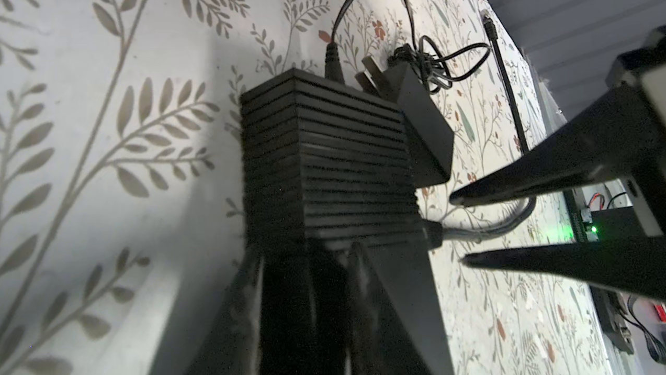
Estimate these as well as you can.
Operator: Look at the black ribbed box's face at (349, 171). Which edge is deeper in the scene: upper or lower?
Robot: The upper edge.
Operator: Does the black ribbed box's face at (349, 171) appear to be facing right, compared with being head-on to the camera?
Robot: Yes.
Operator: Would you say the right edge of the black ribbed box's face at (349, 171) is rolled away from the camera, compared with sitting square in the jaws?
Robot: Yes.
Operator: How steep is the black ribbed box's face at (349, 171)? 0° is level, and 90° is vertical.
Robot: 1°.
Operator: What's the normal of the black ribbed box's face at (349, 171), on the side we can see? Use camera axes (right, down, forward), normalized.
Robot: [0.75, -0.17, -0.64]
